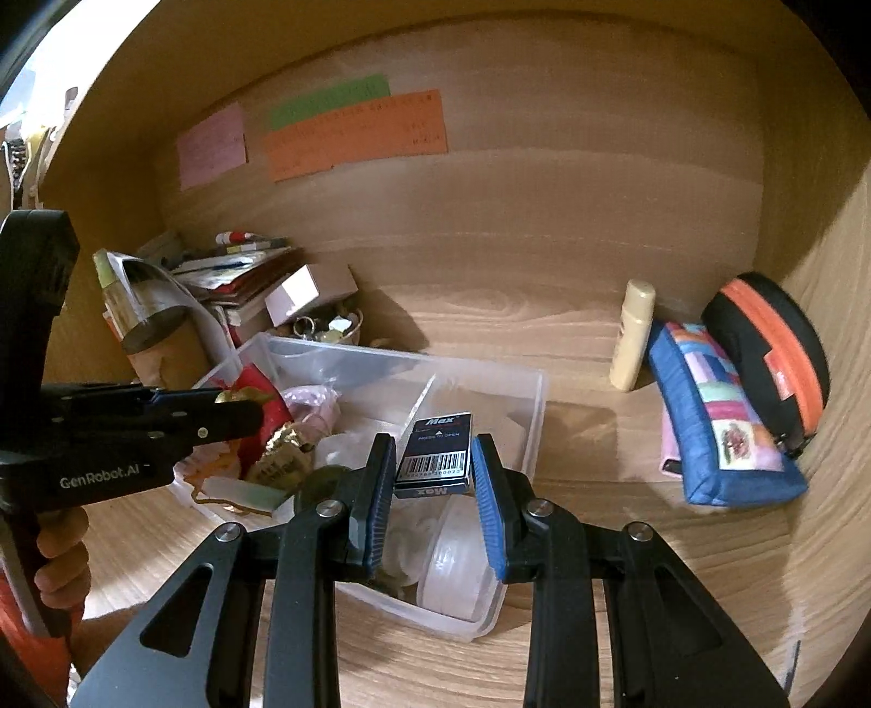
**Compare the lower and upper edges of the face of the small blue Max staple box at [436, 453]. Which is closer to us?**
The lower edge.

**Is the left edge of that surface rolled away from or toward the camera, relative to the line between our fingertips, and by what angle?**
12 degrees away from the camera.

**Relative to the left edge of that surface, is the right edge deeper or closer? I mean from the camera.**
Closer.

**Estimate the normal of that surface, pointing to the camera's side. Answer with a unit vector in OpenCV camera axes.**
x=-0.20, y=-0.92, z=-0.34

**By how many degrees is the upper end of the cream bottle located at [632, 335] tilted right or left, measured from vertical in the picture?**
12 degrees right.

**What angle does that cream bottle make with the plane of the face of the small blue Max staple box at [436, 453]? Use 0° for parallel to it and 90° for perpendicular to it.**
76 degrees.

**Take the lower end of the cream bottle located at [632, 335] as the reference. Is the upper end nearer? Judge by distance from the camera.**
Yes.

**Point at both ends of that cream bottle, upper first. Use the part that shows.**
[642, 281] and [618, 389]

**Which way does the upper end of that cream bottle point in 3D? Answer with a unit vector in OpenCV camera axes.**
x=-0.09, y=-0.84, z=-0.54

